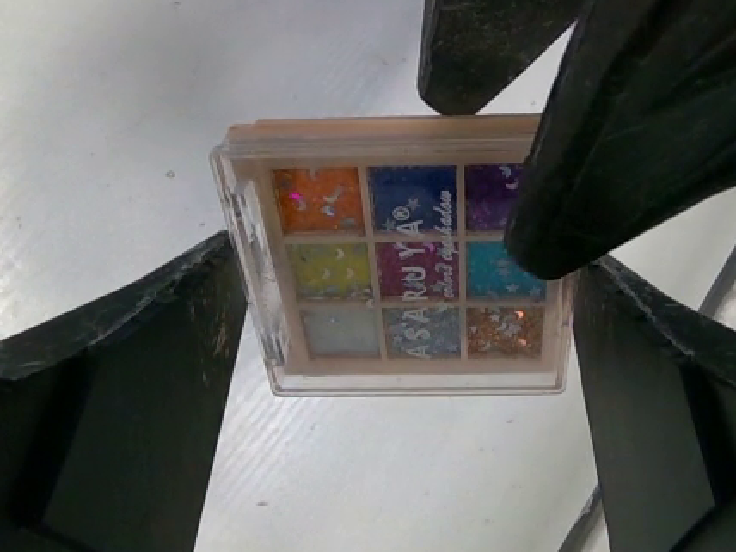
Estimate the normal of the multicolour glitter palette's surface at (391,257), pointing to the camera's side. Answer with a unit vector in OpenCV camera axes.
[-0.08, 0.63, -0.77]
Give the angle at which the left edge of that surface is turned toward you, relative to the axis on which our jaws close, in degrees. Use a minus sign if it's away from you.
1
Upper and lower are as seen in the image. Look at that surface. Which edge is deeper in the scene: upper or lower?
Lower
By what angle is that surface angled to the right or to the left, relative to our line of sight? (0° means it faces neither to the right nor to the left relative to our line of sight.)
4 degrees left
